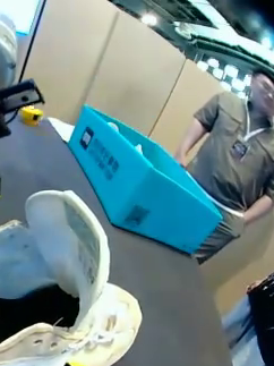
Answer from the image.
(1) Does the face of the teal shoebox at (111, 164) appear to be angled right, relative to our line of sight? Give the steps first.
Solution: Normal (right, down, forward): [-0.69, -0.30, -0.65]
Result: No
